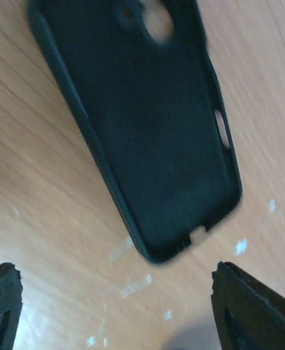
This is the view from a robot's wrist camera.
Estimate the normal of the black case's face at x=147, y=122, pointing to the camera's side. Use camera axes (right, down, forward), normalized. [0.51, 0.21, -0.83]
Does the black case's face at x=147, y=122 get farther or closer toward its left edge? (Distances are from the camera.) Closer.
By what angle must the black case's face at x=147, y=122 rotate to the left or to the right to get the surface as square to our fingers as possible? Turn it 26° left.
